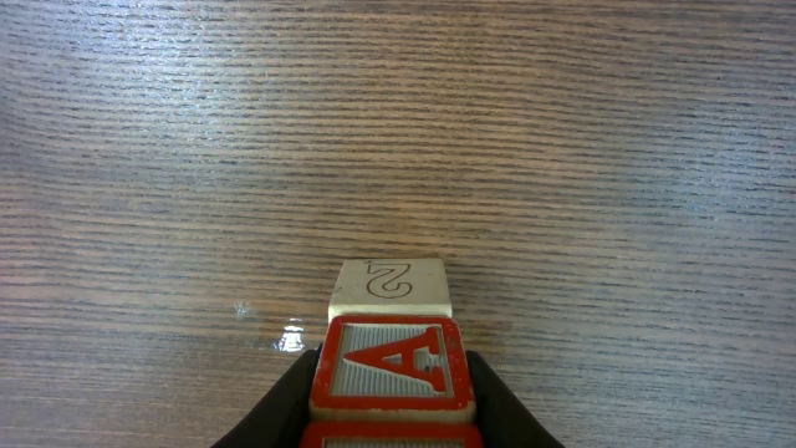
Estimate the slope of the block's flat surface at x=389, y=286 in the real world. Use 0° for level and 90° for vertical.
88 degrees
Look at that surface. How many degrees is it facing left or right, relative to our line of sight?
left by 2 degrees
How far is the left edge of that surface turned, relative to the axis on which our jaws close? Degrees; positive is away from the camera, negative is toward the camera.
1
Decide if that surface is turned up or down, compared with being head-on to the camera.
up
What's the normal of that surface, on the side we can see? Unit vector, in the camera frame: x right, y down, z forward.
x=-0.01, y=-0.94, z=-0.33
